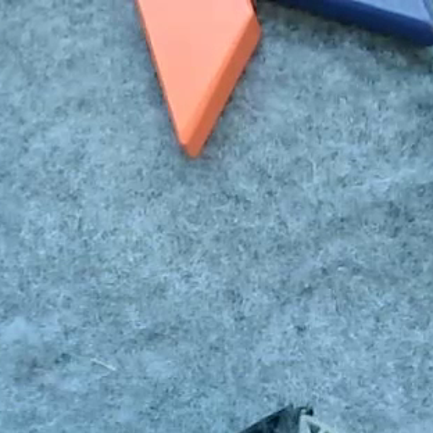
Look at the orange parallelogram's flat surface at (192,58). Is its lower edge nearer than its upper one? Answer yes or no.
yes

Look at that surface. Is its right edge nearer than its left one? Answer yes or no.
yes

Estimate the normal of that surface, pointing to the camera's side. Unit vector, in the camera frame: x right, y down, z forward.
[-0.22, -0.25, -0.94]

